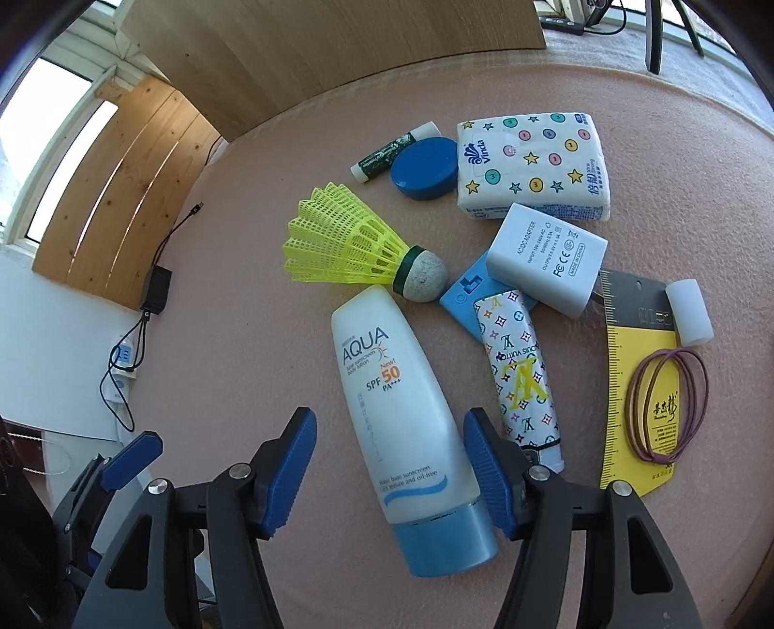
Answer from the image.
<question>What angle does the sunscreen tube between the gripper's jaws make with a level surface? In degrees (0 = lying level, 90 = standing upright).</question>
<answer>2 deg.</answer>
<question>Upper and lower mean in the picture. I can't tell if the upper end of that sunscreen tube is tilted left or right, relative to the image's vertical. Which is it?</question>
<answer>Left.</answer>
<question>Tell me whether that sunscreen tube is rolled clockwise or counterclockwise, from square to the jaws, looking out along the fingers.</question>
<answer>Counterclockwise.</answer>
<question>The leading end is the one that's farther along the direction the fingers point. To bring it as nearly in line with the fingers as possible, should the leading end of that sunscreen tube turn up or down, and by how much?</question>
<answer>Turn it 48 deg down.</answer>
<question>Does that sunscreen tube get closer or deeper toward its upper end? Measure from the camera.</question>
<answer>Deeper.</answer>
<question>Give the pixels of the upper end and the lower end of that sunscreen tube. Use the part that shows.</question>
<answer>column 358, row 291 and column 456, row 574</answer>
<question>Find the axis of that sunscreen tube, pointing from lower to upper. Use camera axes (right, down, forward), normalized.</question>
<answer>x=-0.30, y=-0.81, z=0.50</answer>
